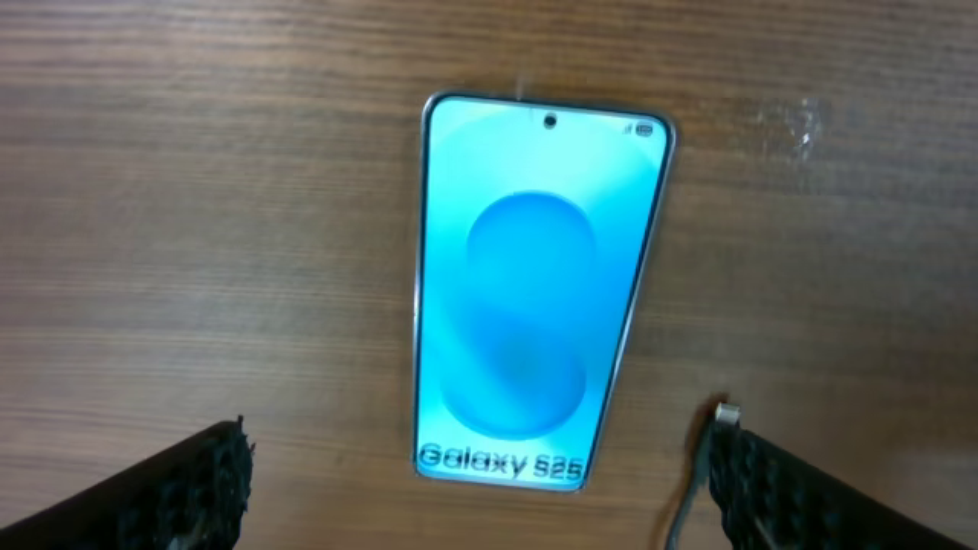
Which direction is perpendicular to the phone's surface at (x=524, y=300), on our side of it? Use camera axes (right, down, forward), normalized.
[-0.05, 0.41, -0.91]

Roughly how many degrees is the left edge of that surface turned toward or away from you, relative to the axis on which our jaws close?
away by 2°

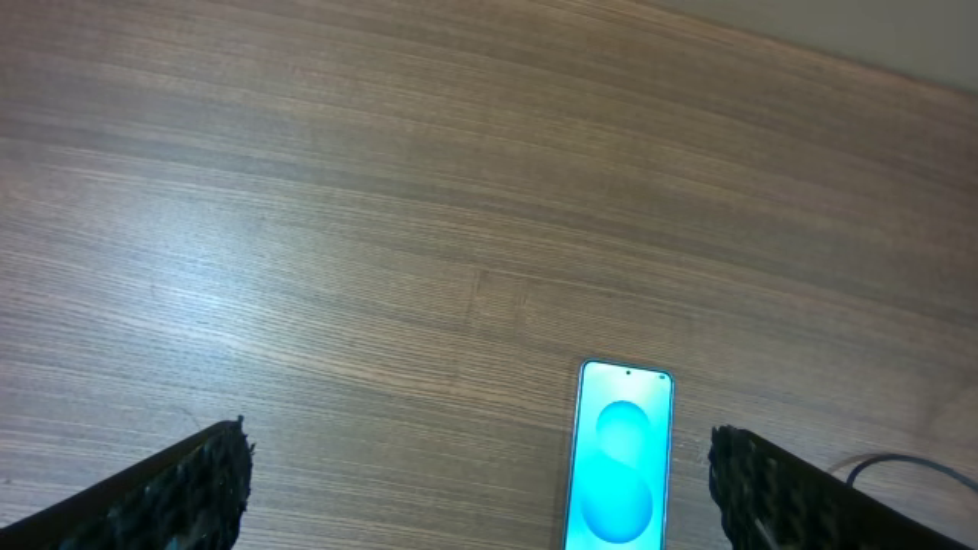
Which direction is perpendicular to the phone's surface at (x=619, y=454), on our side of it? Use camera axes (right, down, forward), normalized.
[0.08, -0.22, -0.97]

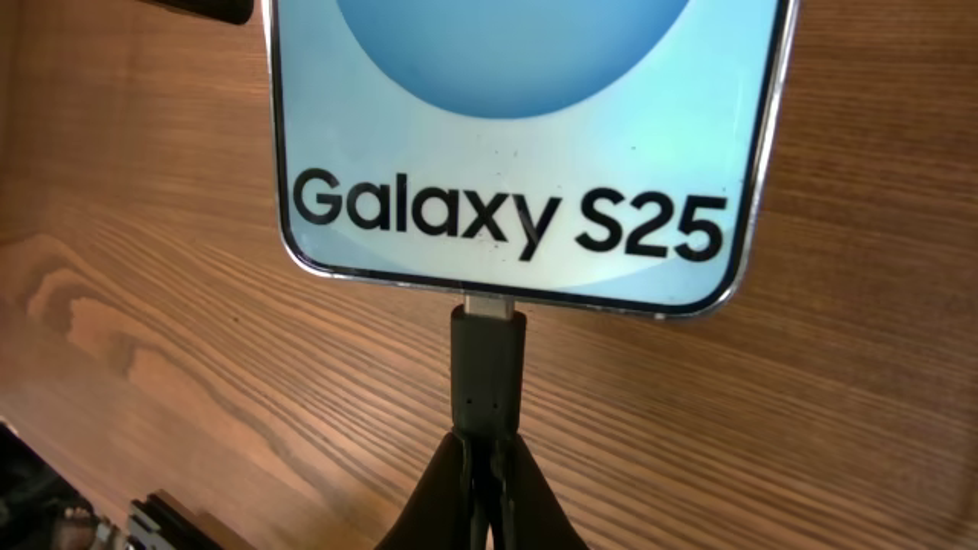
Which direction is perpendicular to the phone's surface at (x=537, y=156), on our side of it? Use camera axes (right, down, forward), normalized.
[-0.20, 0.25, -0.95]

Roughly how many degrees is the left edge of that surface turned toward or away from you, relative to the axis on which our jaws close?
away by 12°

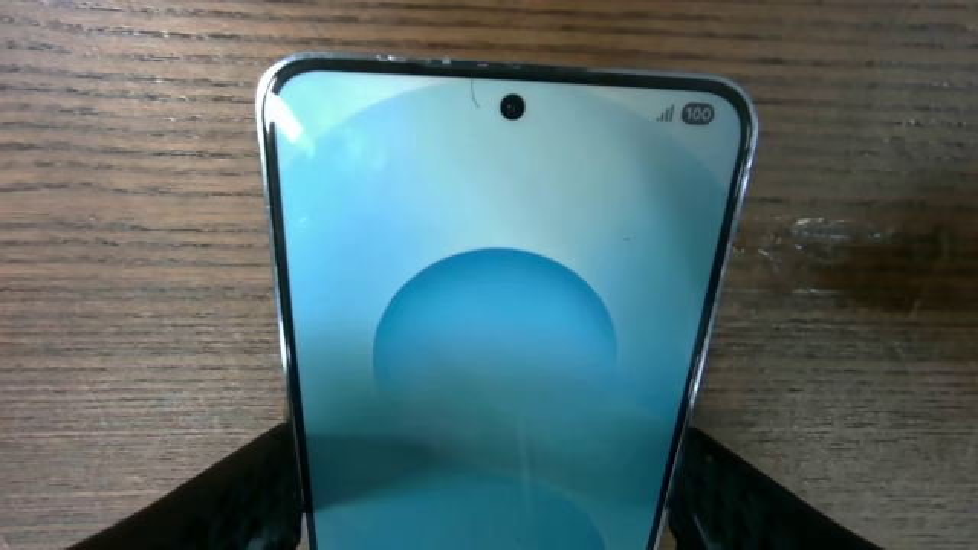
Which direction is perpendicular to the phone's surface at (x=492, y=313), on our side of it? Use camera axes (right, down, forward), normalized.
[0.04, 0.32, -0.95]

